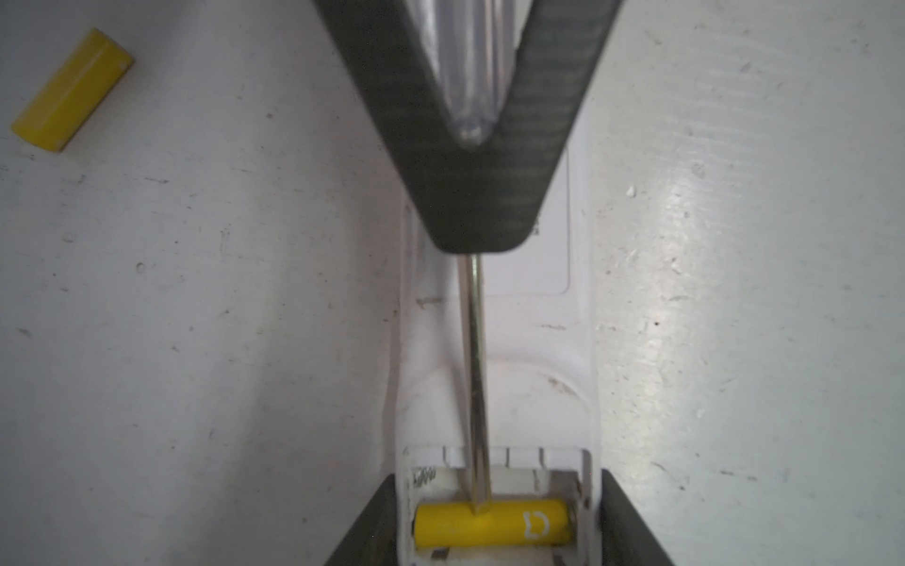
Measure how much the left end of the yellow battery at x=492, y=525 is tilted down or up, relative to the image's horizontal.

1 degree down

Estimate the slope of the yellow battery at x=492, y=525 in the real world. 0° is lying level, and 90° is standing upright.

5 degrees

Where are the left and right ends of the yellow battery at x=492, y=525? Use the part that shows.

x=413, y=527 and x=571, y=523

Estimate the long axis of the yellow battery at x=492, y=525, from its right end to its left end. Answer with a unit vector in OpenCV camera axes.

x=-1.00, y=0.01, z=0.08

